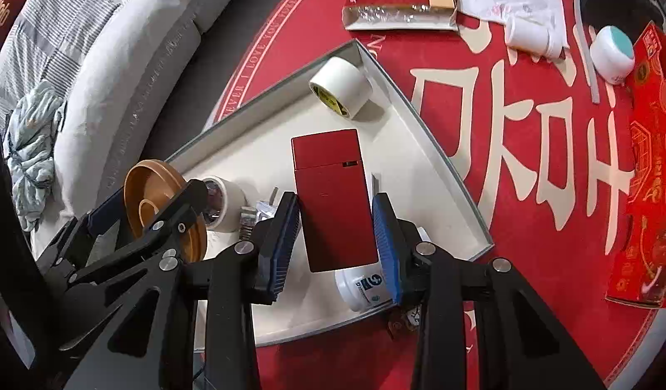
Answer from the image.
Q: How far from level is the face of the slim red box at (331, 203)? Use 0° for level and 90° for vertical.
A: 16 degrees
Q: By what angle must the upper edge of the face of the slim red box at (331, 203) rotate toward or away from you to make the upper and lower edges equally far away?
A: turn it away from me by 6 degrees
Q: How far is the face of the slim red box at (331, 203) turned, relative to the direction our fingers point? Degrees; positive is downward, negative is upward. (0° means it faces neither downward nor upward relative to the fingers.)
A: -24
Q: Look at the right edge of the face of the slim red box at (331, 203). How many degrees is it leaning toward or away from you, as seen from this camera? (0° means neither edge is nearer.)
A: toward by 6 degrees
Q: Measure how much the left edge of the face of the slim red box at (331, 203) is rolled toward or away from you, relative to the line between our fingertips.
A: away by 5 degrees
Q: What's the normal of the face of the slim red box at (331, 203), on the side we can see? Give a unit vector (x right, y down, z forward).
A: x=-0.10, y=0.07, z=-0.99
